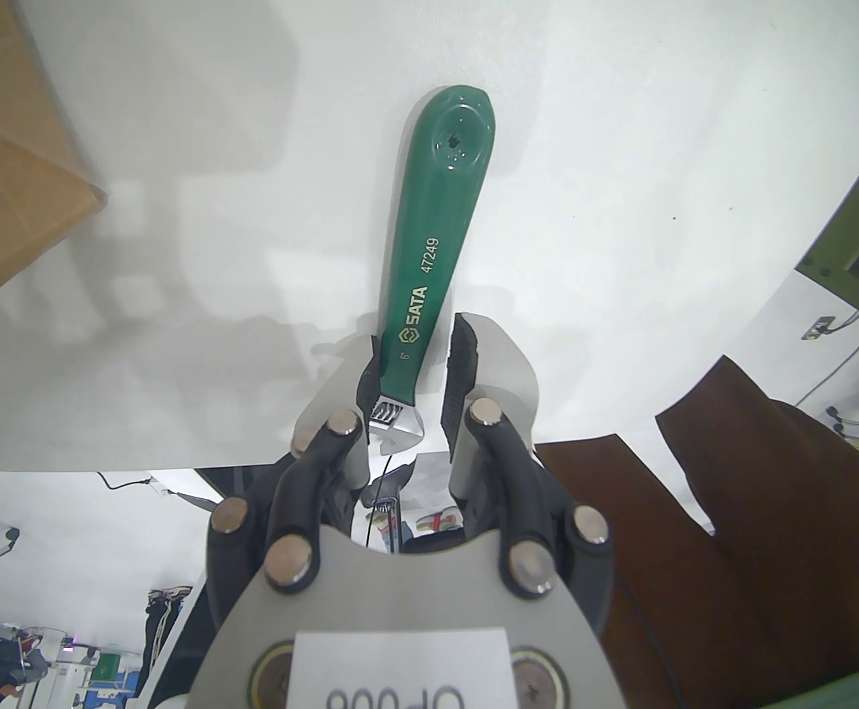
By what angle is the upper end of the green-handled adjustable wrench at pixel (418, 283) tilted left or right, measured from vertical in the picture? 11° right
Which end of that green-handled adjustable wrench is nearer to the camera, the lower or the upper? the upper end
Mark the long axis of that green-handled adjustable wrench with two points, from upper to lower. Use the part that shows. (456, 83) and (385, 454)
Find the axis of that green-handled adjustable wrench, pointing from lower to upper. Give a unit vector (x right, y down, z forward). x=0.19, y=-0.73, z=-0.66
